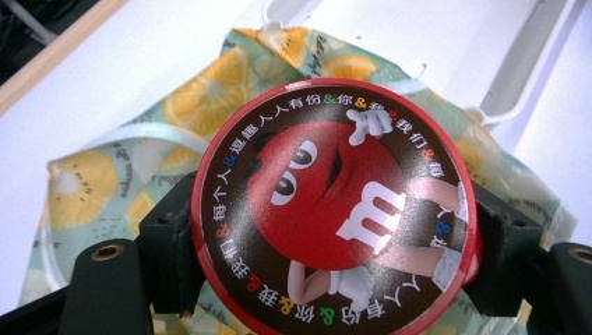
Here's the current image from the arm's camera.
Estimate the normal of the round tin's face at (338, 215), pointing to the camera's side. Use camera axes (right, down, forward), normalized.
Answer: x=-0.06, y=-0.28, z=-0.96
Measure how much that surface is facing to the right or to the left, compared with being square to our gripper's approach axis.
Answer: 4° to the left.
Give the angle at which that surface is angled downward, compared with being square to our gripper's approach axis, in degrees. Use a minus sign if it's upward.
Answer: -34
